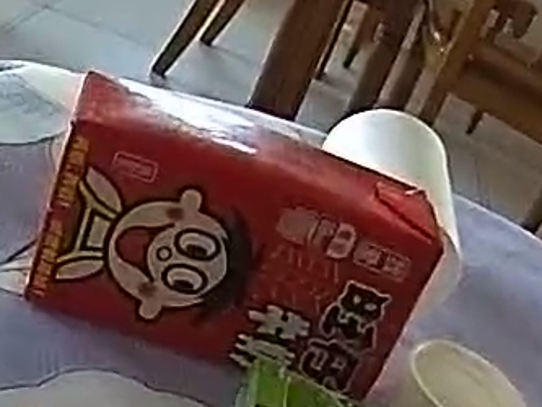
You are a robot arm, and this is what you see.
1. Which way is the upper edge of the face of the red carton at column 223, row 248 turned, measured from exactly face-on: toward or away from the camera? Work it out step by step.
Normal (right, down, forward): [0.05, 0.27, -0.96]
Result: Toward
